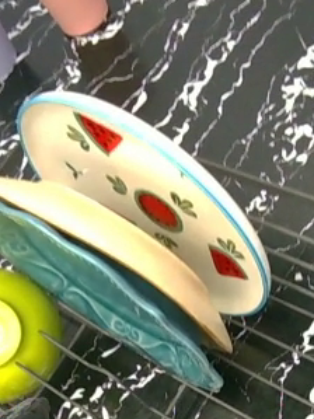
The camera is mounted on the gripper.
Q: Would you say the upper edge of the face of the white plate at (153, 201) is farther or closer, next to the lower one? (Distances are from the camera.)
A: Closer
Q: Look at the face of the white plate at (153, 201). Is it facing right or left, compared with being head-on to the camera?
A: Left
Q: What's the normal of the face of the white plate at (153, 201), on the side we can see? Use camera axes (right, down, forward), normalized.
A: (-0.58, 0.71, -0.39)
